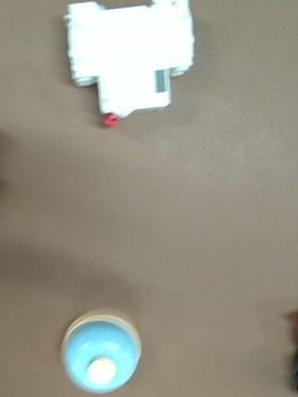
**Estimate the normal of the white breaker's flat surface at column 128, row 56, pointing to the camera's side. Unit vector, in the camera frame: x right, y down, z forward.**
[0.10, 0.13, -0.99]

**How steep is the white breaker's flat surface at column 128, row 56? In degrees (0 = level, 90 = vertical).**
1 degree

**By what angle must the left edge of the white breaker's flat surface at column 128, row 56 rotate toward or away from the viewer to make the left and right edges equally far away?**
turn it away from the viewer by 3 degrees

